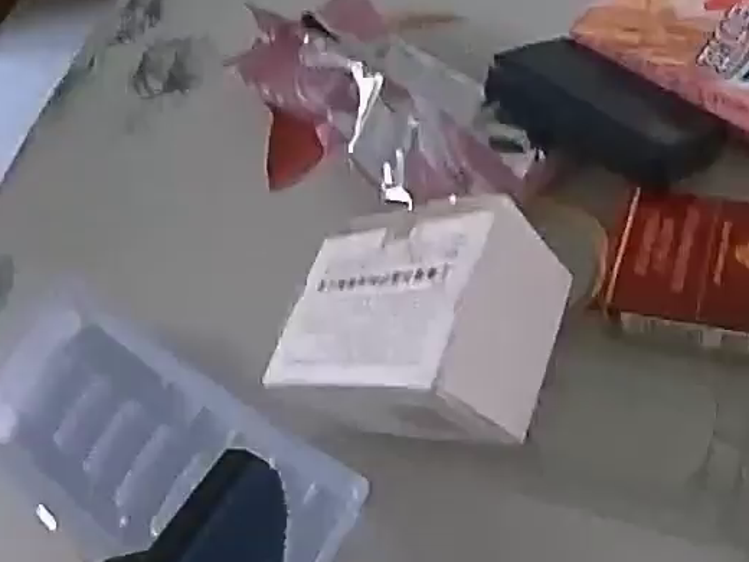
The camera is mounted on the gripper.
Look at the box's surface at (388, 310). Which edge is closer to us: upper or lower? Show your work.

Normal (right, down, forward): x=-0.68, y=-0.48, z=-0.55
Result: lower

